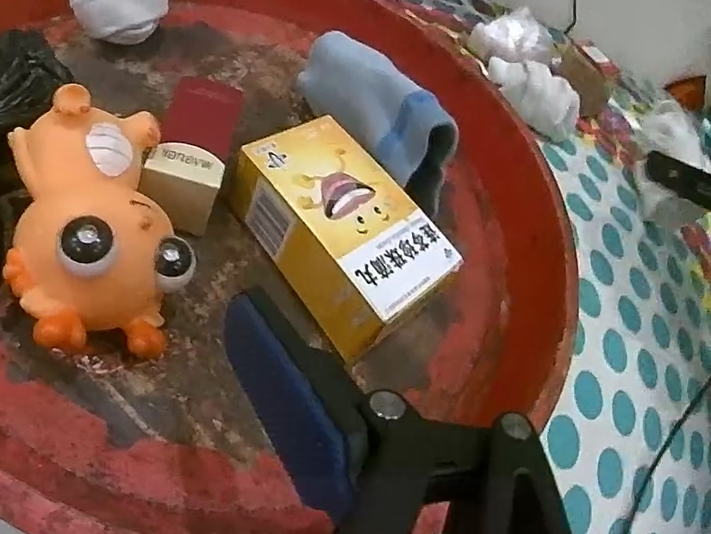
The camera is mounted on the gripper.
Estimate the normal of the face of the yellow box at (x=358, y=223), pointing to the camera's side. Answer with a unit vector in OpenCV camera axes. (0.39, -0.57, -0.72)
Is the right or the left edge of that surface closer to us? Left.
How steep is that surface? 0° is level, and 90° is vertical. 1 degree.
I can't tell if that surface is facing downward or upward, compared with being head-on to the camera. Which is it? Up.
